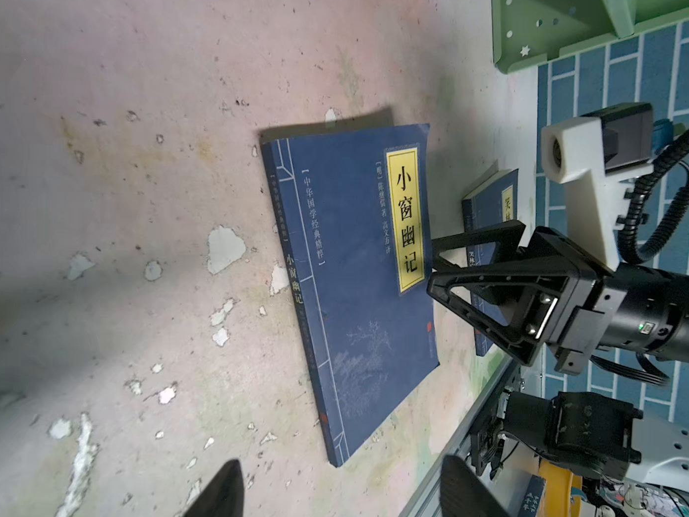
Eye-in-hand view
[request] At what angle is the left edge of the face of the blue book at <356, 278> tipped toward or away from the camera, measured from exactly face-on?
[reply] toward by 46°
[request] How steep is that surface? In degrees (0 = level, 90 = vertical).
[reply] 6°
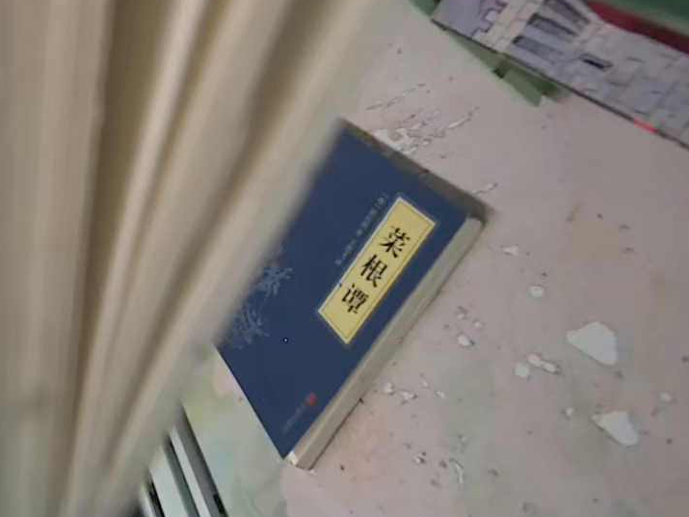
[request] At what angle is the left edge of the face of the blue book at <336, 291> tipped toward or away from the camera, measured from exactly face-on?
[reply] away by 37°
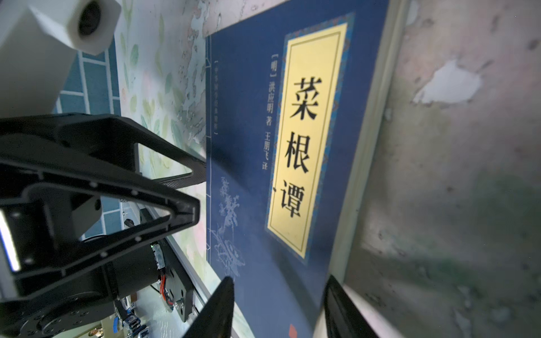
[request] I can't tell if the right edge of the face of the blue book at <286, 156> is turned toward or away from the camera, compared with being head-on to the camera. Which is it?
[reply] toward
